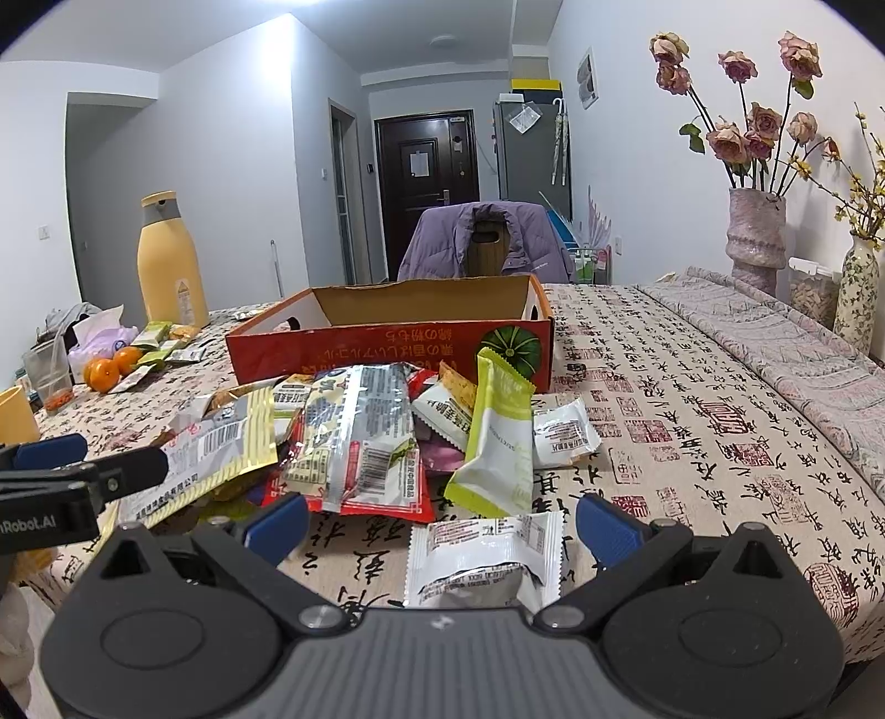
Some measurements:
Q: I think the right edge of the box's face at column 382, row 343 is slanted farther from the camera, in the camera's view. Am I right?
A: Nope.
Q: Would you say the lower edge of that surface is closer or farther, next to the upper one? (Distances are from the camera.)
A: Farther.
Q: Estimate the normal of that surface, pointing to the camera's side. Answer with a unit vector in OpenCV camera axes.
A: [-0.12, 0.40, -0.91]
